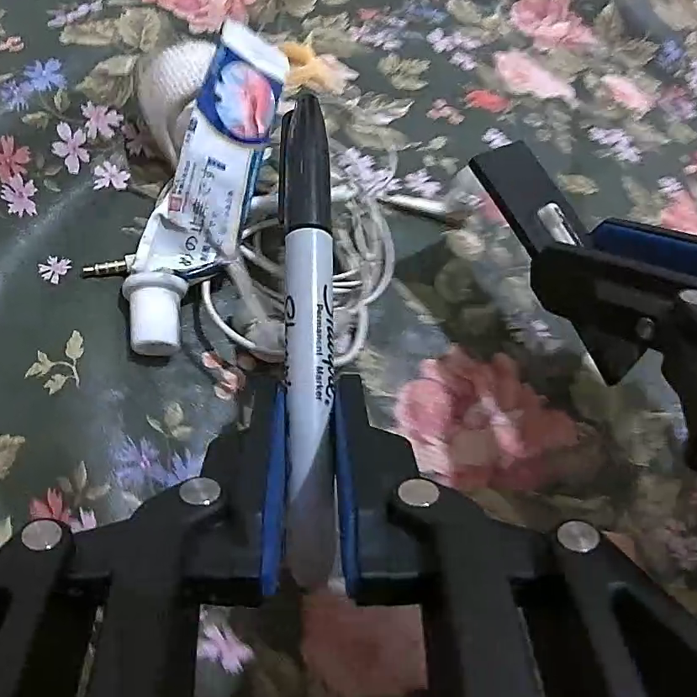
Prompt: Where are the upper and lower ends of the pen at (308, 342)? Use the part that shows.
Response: (304, 95) and (313, 588)

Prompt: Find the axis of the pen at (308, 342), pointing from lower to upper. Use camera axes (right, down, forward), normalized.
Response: (-0.04, -0.97, 0.25)

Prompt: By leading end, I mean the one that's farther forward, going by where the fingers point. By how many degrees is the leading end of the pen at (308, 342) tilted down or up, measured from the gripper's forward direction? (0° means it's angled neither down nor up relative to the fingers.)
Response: 51 degrees up

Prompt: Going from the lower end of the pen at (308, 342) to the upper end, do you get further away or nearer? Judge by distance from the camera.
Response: further away

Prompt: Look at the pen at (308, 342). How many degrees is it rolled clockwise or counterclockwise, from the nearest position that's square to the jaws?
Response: 2 degrees counterclockwise

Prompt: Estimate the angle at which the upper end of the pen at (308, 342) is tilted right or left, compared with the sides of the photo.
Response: 1 degree left

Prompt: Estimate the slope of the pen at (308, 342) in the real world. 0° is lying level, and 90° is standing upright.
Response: 9 degrees

